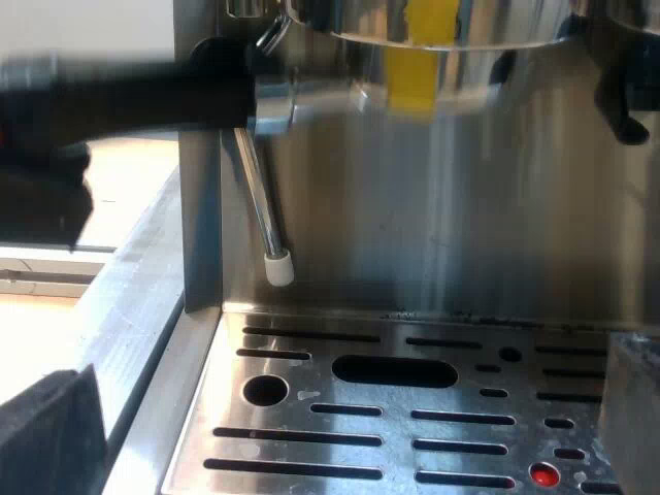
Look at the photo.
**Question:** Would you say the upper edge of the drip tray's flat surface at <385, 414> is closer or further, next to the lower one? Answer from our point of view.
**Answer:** further

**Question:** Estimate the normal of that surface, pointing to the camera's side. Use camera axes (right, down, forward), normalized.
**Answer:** x=0.03, y=-0.86, z=-0.52

